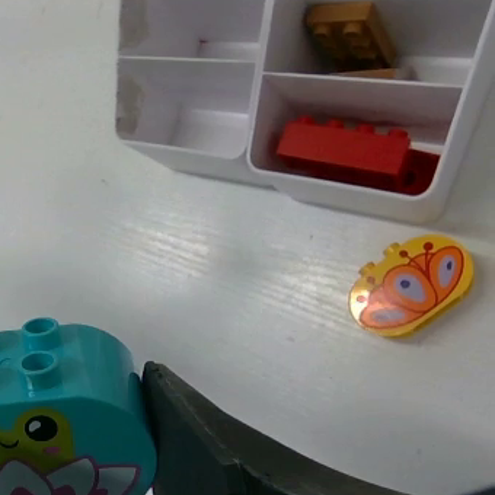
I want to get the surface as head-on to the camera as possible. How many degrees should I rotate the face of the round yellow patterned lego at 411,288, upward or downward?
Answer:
turn it 6° downward
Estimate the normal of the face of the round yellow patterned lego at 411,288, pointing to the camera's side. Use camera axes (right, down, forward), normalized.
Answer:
x=-0.32, y=-0.17, z=-0.93
